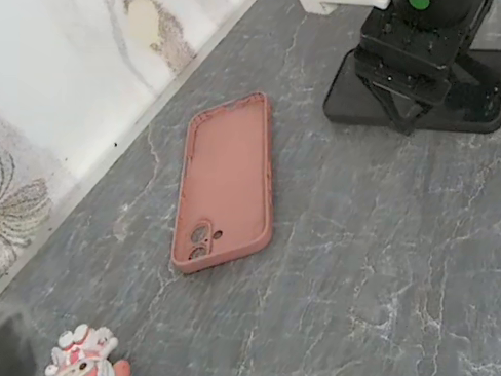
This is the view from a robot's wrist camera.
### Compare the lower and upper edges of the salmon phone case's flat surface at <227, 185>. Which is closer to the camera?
The lower edge.

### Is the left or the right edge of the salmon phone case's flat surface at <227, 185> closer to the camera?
The right edge.

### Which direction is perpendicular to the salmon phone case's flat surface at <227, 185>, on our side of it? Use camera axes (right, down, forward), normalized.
(-0.41, -0.60, -0.68)

